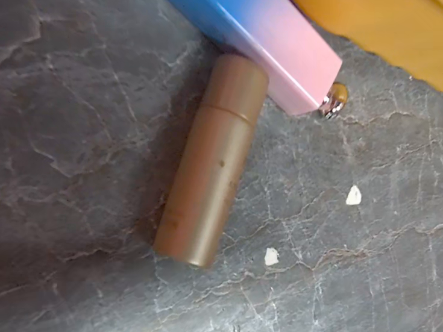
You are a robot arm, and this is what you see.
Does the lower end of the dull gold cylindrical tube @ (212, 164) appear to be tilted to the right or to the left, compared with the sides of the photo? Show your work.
Ends: lower (181, 261); upper (246, 58)
Result: Left
